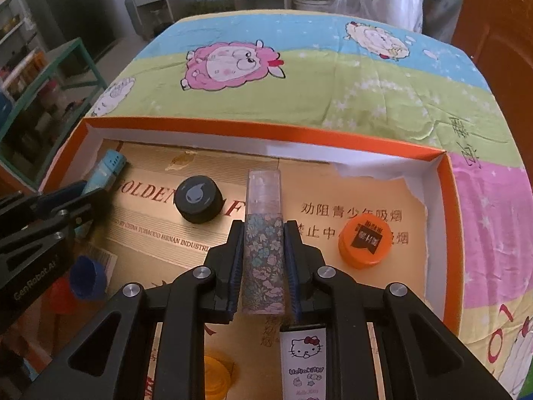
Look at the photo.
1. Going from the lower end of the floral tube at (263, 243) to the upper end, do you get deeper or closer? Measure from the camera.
Deeper.
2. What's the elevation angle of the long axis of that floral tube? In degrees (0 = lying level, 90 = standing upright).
3 deg.
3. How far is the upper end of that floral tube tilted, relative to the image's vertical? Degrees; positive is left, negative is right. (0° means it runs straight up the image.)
0
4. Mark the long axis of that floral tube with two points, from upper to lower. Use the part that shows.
(264, 169) and (263, 317)
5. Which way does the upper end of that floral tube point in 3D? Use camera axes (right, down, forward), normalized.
[0.00, -0.88, 0.48]
